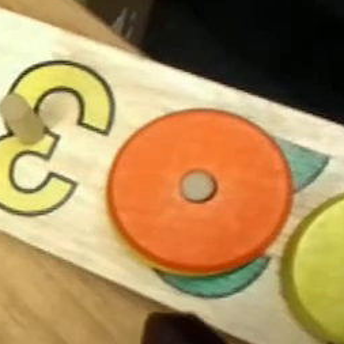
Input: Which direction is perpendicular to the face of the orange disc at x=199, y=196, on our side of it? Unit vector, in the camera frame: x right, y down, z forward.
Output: (0.00, -0.13, -0.99)
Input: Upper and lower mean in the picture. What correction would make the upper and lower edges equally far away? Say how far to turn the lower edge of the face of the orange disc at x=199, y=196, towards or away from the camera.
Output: Turn it away from the camera by 6 deg.
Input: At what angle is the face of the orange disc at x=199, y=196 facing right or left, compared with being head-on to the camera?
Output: Right by 1 deg.
